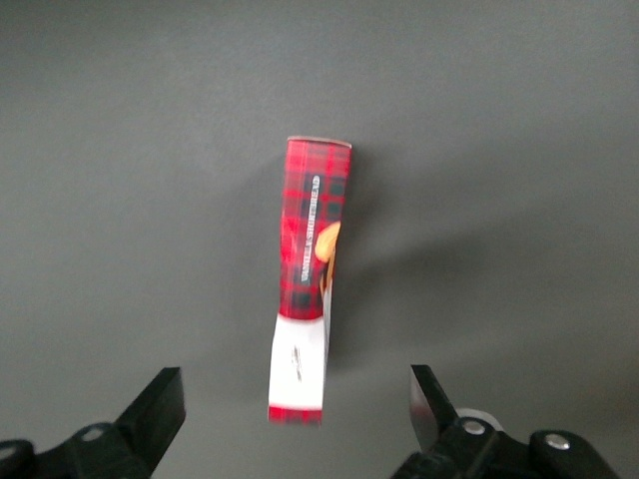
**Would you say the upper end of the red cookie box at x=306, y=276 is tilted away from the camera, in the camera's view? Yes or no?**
no

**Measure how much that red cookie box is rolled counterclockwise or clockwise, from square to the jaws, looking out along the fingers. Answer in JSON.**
{"direction": "clockwise", "degrees": 7}

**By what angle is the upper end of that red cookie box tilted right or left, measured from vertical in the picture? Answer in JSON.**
{"direction": "right", "degrees": 6}

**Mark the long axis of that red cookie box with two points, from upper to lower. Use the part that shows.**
x=320, y=139 and x=291, y=422

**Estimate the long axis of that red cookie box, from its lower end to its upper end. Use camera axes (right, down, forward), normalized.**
x=0.11, y=-0.96, z=-0.24

